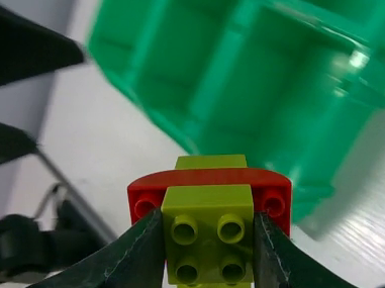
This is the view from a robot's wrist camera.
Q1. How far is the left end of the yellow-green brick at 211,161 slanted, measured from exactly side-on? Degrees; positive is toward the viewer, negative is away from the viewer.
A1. -4

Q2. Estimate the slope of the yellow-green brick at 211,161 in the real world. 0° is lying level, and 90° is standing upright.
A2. 39 degrees.

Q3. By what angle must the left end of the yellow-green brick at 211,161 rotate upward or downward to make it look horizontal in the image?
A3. Turn it upward by 2 degrees.

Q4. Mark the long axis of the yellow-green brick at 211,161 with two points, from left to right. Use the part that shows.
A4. 175,162 and 246,160

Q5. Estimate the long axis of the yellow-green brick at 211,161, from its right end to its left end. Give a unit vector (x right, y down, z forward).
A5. [-0.99, 0.03, 0.12]

